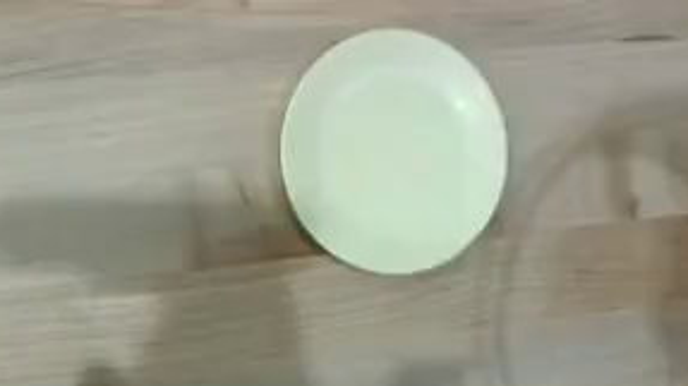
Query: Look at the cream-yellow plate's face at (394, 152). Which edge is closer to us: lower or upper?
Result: the lower edge
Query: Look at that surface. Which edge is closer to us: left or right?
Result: the left edge
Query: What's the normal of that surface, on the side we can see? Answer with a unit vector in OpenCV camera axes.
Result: (0.24, -0.12, -0.96)
